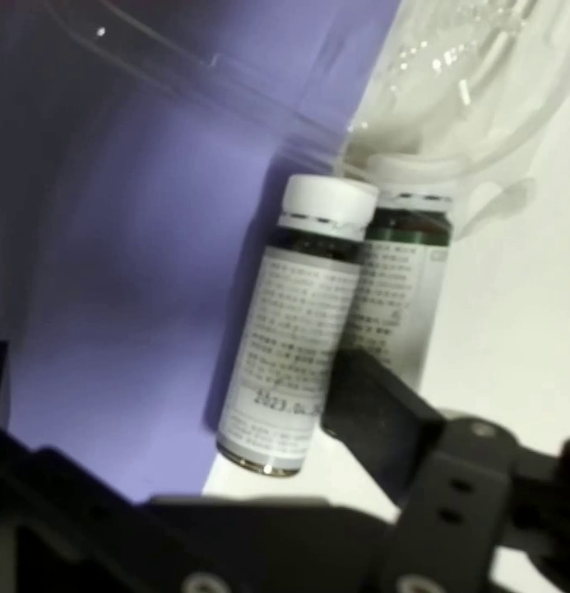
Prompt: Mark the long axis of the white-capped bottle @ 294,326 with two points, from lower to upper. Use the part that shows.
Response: 257,473 and 331,176

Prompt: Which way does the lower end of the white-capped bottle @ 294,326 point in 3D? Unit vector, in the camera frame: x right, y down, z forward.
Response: x=-0.22, y=0.97, z=0.04

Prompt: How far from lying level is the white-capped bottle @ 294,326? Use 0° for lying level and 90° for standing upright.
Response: 2°

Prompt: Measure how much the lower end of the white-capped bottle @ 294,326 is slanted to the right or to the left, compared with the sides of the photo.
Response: 14° to the left

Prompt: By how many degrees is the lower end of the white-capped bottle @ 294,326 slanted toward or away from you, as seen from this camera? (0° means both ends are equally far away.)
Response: 5° away from me

